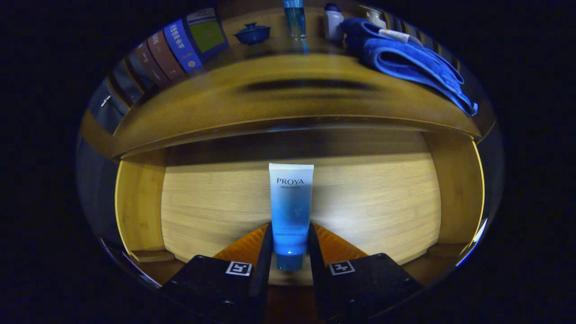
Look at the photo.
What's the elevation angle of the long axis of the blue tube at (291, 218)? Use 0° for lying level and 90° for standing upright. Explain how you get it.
Ends: lower (287, 270); upper (293, 164)
Axis, upper to lower (right, down, forward): [-0.05, 1.00, -0.06]
Up: [-0.10, -0.32, -0.94]
Result: 15 degrees
